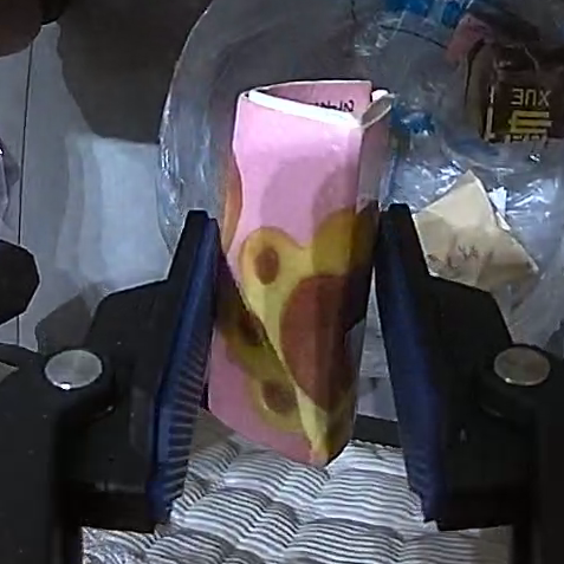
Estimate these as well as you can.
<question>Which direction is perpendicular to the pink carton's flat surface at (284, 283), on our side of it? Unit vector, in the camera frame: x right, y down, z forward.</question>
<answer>(-0.57, 0.29, -0.77)</answer>
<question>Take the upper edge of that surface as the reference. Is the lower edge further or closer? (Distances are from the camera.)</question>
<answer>further</answer>
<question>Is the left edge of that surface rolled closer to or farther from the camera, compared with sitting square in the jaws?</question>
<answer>farther from the camera</answer>
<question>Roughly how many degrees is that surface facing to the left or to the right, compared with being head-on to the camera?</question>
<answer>to the left by 36 degrees</answer>
